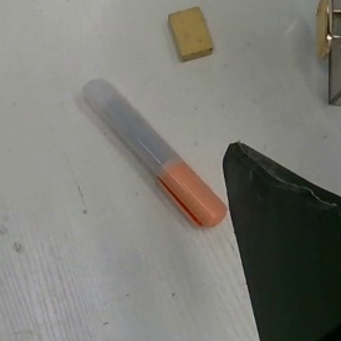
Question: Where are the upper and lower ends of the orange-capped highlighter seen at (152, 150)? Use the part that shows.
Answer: (88, 81) and (218, 223)

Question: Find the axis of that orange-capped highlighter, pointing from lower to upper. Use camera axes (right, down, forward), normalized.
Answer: x=-0.63, y=-0.69, z=0.36

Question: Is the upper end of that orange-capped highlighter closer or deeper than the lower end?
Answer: deeper

